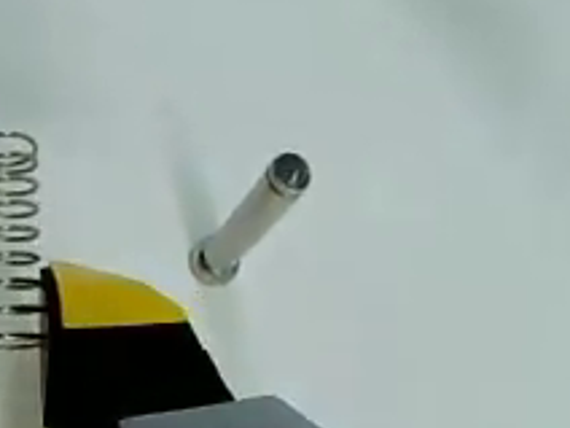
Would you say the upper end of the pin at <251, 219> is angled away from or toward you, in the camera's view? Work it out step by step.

Ends: upper <303, 158>; lower <196, 277>
Axis, lower to upper (right, down, forward): x=0.43, y=-0.44, z=-0.79
Result: toward

